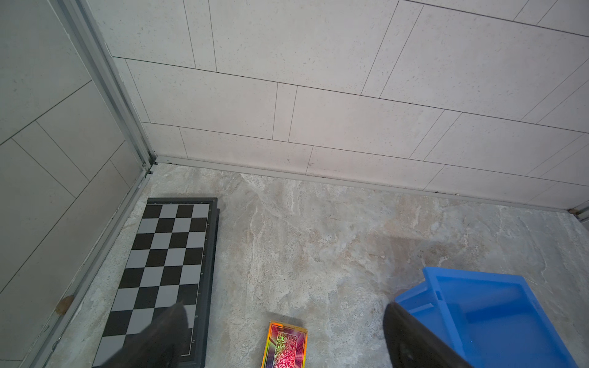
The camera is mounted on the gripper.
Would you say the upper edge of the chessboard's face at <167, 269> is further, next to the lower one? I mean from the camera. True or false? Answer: true
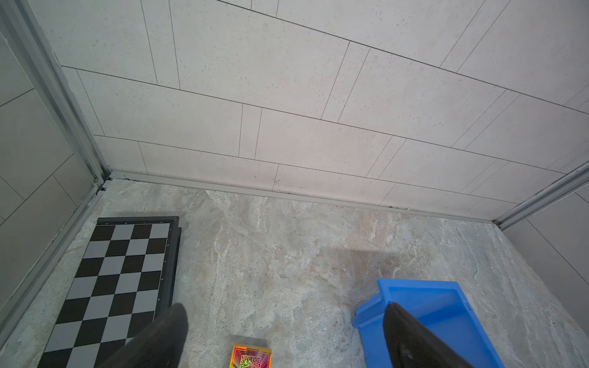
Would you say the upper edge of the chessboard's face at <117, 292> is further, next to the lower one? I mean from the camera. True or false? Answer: true
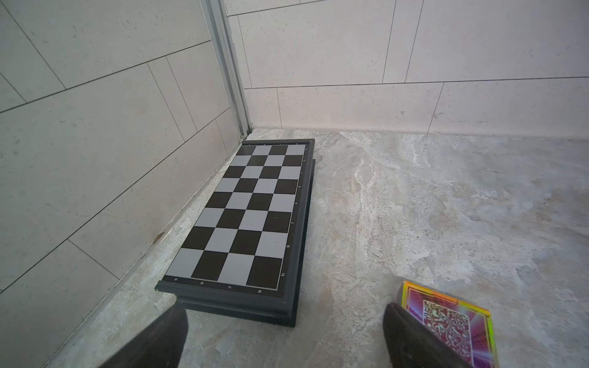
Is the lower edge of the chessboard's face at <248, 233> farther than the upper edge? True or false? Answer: false
